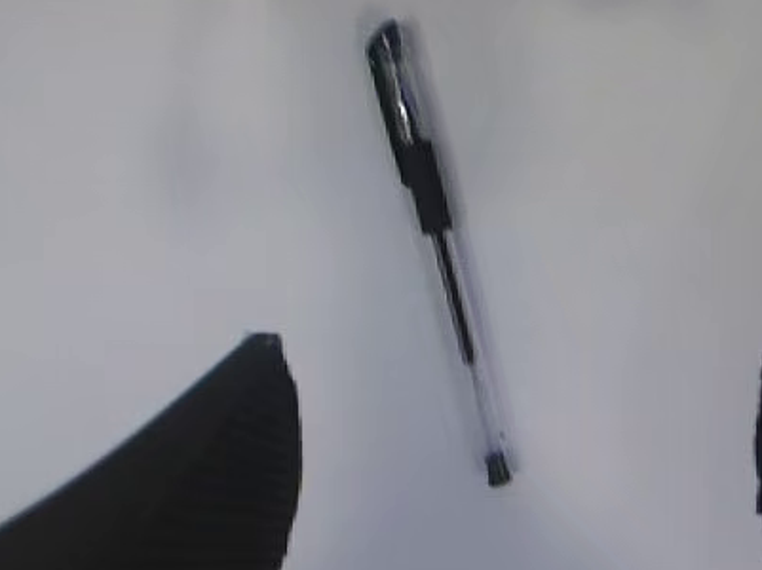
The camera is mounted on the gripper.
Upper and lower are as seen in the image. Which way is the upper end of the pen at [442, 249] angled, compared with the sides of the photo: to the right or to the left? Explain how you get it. Ends: upper [378, 24]; lower [506, 484]
Result: Left
